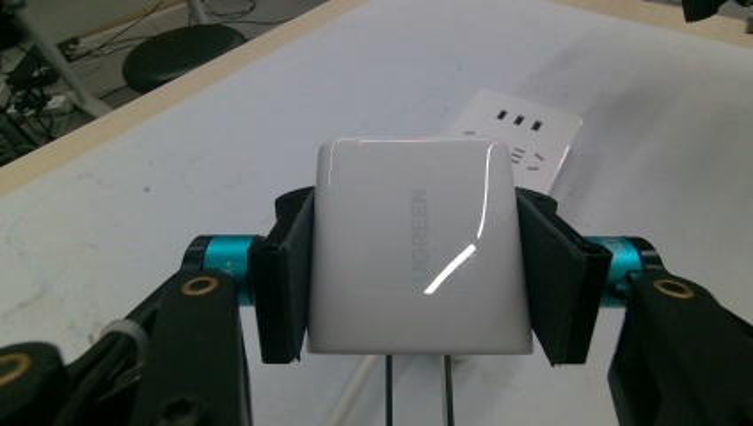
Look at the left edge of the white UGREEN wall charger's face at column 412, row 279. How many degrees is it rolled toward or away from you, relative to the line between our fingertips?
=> Away by 3 degrees
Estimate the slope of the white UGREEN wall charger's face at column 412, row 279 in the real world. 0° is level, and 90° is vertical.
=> 24 degrees
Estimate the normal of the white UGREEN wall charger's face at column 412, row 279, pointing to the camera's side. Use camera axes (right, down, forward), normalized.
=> x=-0.05, y=-0.26, z=-0.96
